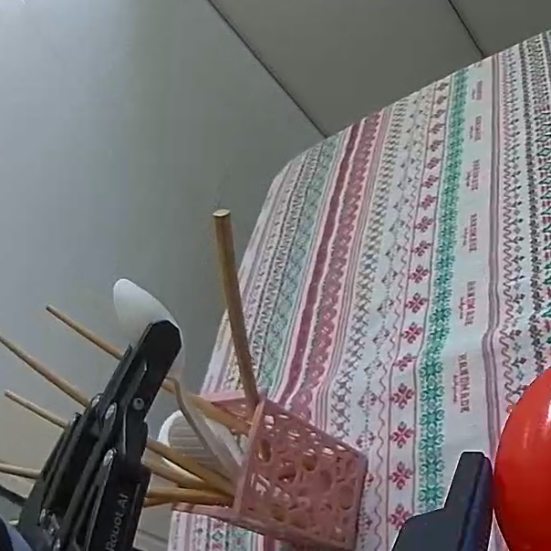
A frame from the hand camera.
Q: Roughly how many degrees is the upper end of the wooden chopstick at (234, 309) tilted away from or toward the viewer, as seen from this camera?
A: Toward the viewer by 33 degrees.
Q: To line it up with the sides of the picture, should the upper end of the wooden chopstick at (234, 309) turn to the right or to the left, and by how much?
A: Turn it to the right by 10 degrees.
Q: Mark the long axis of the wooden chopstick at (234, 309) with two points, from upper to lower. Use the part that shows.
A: (220, 208) and (255, 409)
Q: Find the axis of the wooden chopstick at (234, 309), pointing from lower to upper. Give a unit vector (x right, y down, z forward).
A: [-0.11, -0.87, -0.49]
